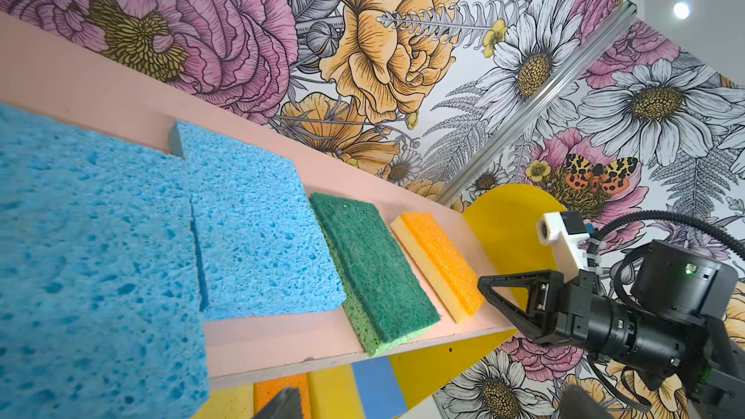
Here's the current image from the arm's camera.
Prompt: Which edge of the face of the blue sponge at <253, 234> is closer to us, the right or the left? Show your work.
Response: Normal (right, down, forward): [0.60, -0.66, -0.46]
Result: Left

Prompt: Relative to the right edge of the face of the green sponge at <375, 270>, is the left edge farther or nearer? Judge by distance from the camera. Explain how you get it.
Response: Normal (right, down, forward): [0.61, -0.66, -0.44]
Result: Nearer

